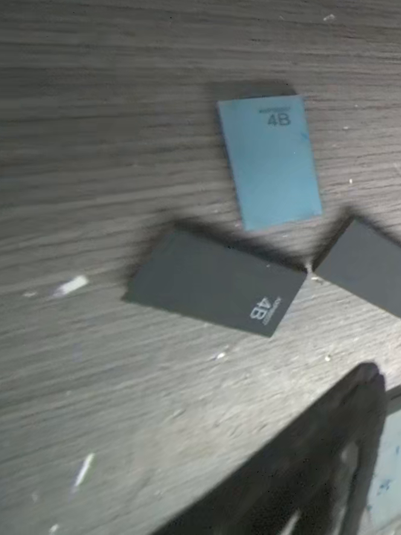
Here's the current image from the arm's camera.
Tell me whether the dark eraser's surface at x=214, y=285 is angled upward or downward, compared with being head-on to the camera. downward
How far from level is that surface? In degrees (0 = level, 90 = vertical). 1 degree
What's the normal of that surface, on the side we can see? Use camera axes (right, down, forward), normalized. x=-0.05, y=0.24, z=-0.97
